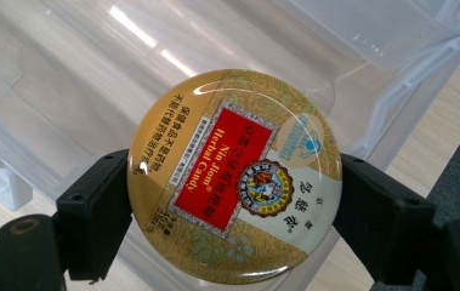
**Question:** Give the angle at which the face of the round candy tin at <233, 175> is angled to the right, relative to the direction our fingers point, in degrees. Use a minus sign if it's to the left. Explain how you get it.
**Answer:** Normal (right, down, forward): [0.06, -0.11, -0.99]
Fingers: [-0.10, -0.29, 0.95]
Result: -3

